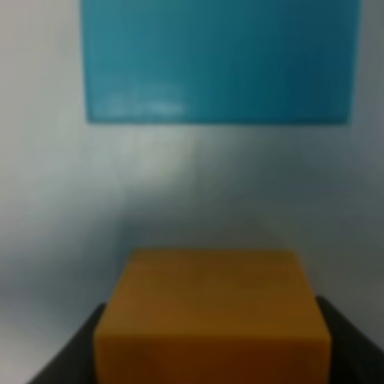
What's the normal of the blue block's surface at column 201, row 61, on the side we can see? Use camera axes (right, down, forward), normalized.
(-0.06, 0.24, -0.97)
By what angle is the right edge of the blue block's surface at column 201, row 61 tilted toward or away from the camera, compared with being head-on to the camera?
Toward by 2°.
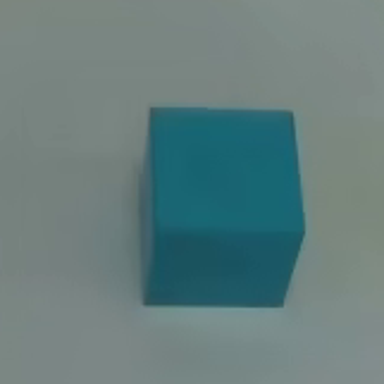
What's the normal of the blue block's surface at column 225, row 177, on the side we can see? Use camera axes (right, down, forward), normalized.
(0.09, -0.58, -0.81)
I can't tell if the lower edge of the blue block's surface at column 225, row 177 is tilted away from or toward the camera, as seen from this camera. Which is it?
Toward.
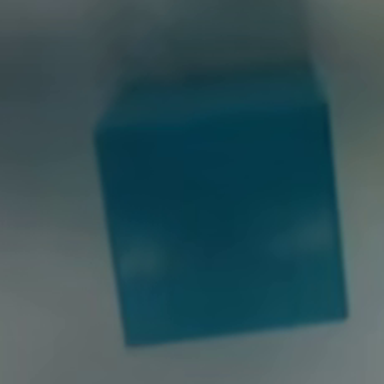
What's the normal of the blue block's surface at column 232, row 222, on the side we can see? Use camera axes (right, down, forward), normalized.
(-0.06, 0.23, -0.97)
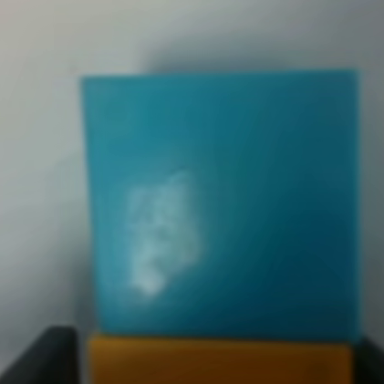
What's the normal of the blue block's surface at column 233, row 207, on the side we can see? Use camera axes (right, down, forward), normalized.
(-0.07, 0.12, -0.99)
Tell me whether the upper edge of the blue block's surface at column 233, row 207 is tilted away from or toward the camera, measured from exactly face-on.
Toward.
